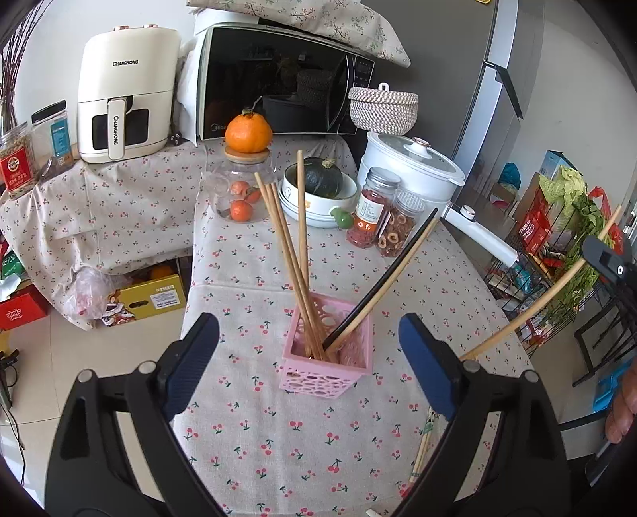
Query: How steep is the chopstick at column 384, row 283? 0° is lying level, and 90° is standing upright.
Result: 50 deg
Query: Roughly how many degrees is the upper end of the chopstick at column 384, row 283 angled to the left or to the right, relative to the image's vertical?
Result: To the right by 39 deg
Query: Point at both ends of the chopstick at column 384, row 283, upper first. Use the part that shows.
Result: column 439, row 209 and column 323, row 351
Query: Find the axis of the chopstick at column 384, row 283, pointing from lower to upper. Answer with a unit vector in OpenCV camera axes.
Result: (0.62, -0.78, -0.11)
